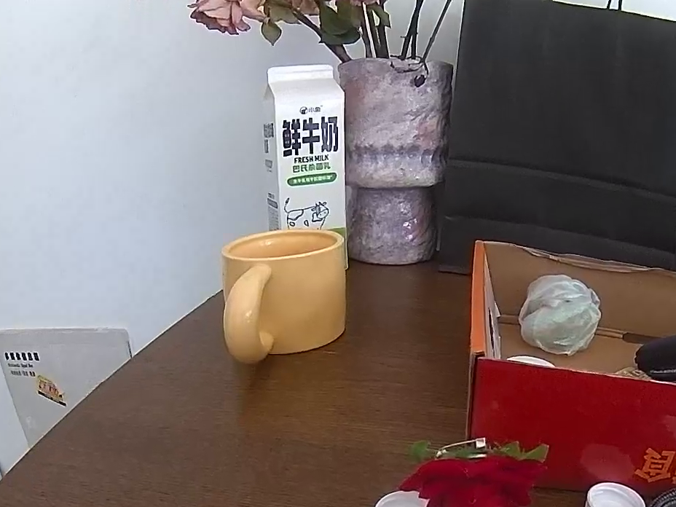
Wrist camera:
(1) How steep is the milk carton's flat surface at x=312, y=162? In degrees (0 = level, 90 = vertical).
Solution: 89°
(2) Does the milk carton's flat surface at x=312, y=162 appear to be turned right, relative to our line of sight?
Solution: yes
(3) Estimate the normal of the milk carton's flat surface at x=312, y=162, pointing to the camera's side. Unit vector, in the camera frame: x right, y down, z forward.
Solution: (0.30, 0.21, -0.93)
